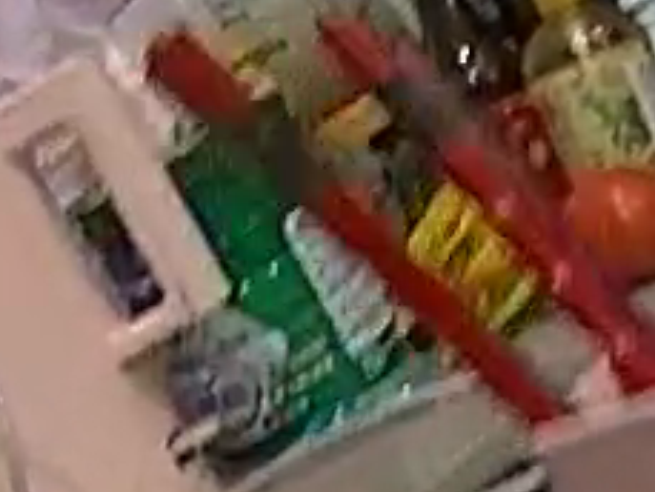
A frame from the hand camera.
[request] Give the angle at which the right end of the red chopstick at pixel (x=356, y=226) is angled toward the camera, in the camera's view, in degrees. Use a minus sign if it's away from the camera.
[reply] -12
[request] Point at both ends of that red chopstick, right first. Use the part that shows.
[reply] (x=557, y=423) and (x=156, y=37)
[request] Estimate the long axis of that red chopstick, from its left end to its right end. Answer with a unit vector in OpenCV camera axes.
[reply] [0.70, 0.69, 0.19]
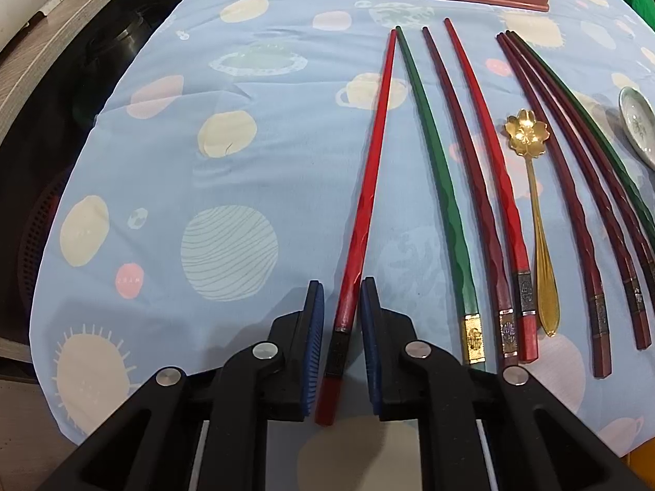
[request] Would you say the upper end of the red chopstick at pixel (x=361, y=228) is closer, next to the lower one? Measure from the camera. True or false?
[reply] false
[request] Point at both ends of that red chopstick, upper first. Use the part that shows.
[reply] (x=393, y=29) and (x=322, y=425)
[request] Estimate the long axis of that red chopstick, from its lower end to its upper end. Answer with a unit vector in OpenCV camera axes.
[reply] [0.21, -0.93, 0.32]
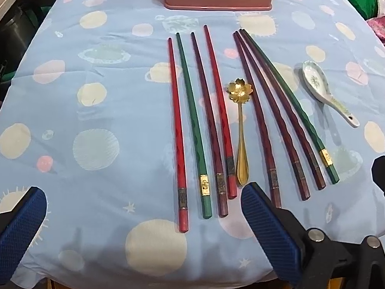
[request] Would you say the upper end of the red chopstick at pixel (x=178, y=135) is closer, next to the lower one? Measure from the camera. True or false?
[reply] false
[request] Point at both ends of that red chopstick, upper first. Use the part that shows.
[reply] (x=169, y=37) and (x=183, y=232)
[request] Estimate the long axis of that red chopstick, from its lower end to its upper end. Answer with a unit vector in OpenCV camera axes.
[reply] [-0.09, -0.90, 0.42]
